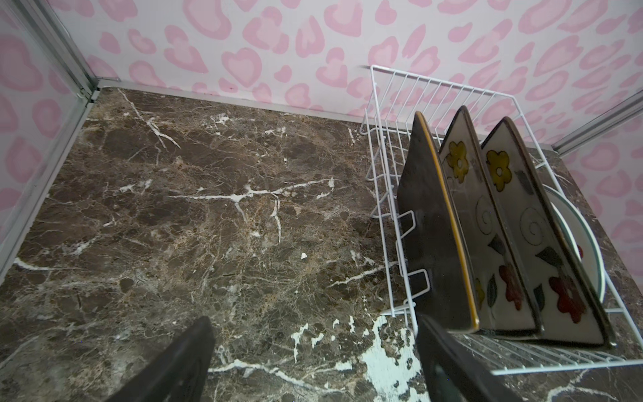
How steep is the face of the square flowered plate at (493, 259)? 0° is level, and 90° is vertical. 67 degrees.
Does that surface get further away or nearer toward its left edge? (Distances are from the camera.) Further away.
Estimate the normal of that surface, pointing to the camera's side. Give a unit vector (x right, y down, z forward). (-0.99, 0.02, 0.16)
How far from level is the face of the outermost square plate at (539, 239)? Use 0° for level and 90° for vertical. 63 degrees.
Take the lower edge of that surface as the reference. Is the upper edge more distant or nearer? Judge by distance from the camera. Nearer.
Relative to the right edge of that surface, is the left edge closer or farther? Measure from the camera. Farther.
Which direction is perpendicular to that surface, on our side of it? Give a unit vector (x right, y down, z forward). (-0.97, 0.08, 0.21)
